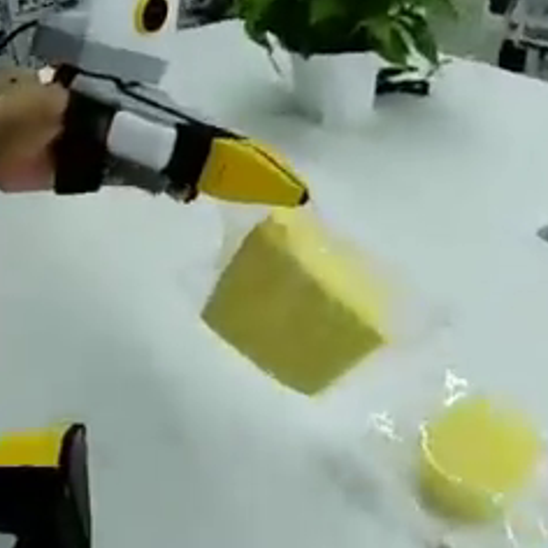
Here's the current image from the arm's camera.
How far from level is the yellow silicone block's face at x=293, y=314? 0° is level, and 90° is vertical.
70°
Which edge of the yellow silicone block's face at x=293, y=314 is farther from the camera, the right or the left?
left
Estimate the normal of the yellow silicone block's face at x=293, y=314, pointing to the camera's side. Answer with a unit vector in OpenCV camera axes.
x=-0.34, y=0.31, z=-0.89
